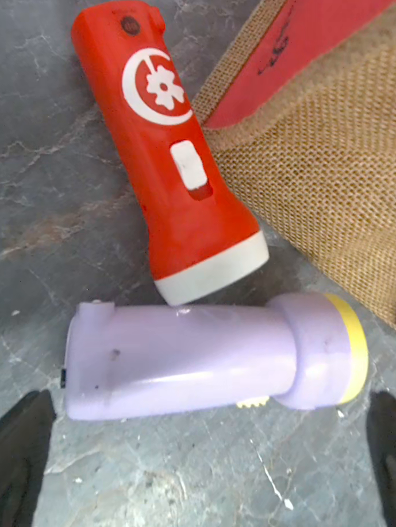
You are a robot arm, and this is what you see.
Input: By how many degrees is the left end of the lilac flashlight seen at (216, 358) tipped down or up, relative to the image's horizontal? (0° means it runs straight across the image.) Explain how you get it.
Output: Ends: left (64, 370); right (366, 347)
Result: 4 degrees down
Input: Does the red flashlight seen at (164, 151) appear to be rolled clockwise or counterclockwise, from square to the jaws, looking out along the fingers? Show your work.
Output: Ends: upper (103, 2); lower (219, 288)
Axis, lower to upper (right, down, forward): (-0.40, -0.91, -0.05)
Fingers: (0.02, -0.61, 0.79)
Result: counterclockwise
